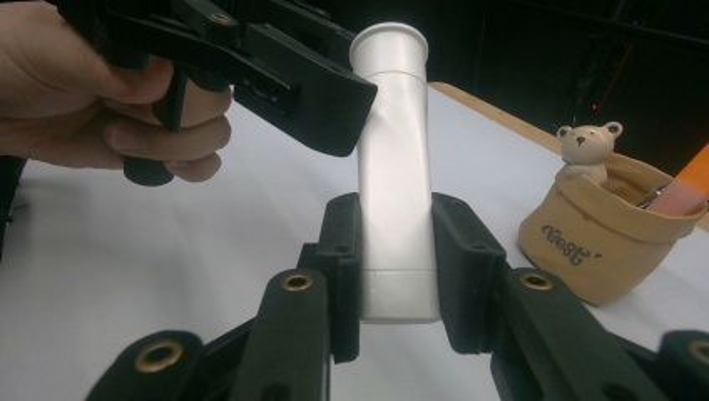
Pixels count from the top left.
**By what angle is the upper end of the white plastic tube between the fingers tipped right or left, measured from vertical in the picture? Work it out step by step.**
Ends: upper (x=399, y=22); lower (x=395, y=322)
Result: right by 1 degree

